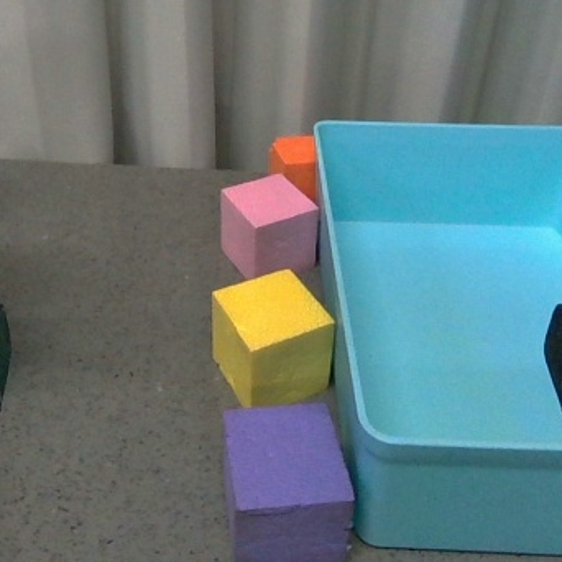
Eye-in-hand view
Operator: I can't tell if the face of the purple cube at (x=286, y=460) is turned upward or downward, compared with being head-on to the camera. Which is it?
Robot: up
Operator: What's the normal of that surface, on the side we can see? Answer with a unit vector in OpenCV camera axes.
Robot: [0.05, -0.77, -0.64]
